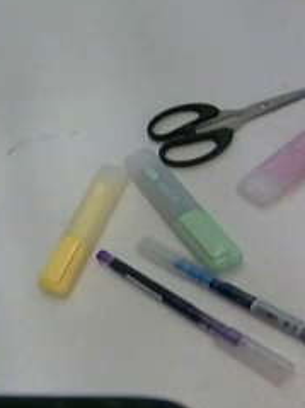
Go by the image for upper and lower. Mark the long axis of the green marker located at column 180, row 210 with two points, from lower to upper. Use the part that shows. column 231, row 269 and column 133, row 155
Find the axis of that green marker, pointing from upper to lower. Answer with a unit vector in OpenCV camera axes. [0.47, 0.65, -0.60]
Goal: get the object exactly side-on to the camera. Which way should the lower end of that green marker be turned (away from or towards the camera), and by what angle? turn it 36 degrees away from the camera
